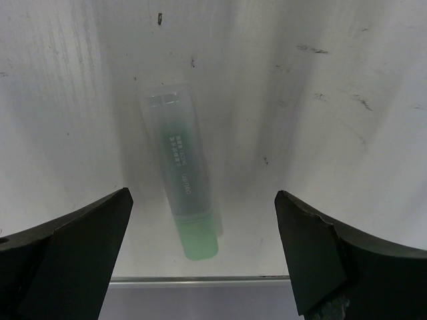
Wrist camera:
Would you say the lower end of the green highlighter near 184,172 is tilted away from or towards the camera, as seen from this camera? away from the camera
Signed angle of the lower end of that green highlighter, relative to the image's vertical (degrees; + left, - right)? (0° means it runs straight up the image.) -14
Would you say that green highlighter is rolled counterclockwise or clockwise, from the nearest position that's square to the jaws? counterclockwise
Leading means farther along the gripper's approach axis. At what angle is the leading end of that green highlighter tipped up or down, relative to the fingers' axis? up by 67 degrees
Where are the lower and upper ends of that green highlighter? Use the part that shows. 206,259 and 163,86
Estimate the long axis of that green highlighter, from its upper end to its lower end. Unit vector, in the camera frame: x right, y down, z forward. [0.16, 0.88, 0.45]
